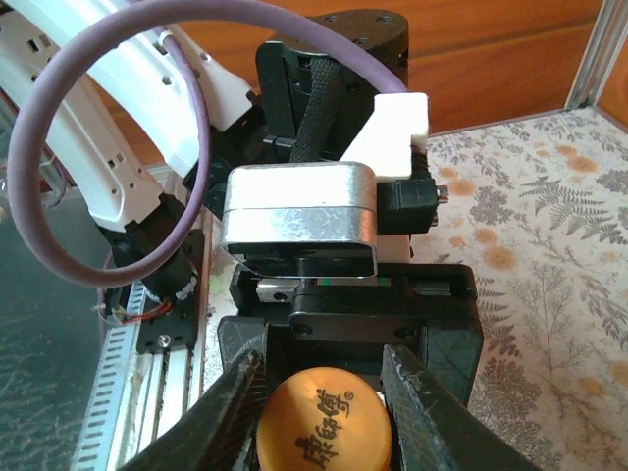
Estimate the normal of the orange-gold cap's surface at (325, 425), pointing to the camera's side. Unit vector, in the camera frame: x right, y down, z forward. x=-0.14, y=-0.58, z=-0.80
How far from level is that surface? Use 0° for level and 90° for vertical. 8 degrees
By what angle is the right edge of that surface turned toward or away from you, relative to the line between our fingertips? 7 degrees toward me
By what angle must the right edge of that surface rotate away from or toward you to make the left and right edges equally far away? turn it 7 degrees away from me
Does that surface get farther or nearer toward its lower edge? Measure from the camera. nearer
